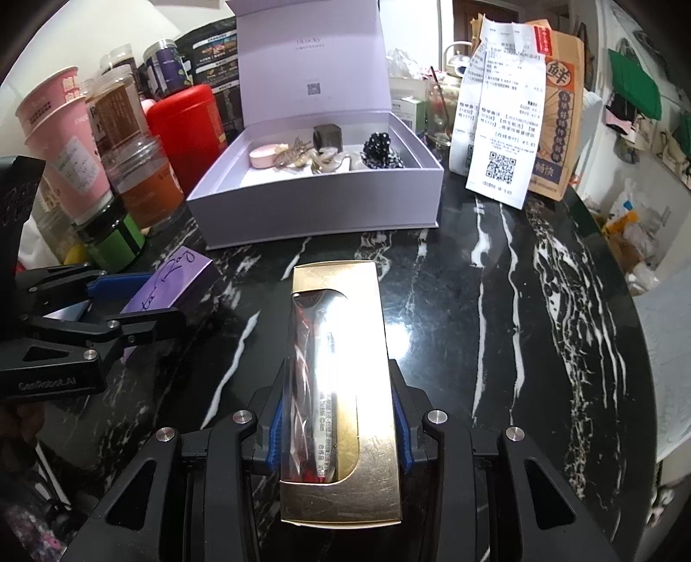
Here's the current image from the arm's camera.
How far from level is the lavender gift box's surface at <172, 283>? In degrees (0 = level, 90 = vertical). 5 deg
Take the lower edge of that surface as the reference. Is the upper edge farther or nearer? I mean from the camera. farther
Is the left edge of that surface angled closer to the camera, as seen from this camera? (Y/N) N
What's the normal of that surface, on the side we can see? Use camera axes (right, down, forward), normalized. (-0.15, -0.64, -0.75)
